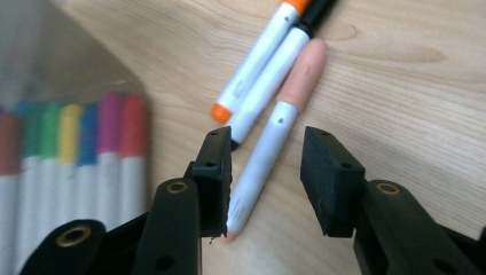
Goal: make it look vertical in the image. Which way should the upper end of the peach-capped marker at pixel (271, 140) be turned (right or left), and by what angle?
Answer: turn it left by 26°
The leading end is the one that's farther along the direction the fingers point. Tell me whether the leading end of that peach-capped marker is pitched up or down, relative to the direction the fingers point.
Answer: up
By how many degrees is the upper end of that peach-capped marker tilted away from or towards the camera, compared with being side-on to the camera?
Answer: away by 6°
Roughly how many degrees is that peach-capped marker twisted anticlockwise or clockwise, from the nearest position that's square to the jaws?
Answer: clockwise by 28°
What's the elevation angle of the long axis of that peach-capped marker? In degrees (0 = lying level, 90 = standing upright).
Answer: 2°
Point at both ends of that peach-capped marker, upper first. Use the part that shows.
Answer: (321, 39) and (223, 237)
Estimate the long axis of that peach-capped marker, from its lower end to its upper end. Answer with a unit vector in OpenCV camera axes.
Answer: (0.45, -0.89, 0.05)
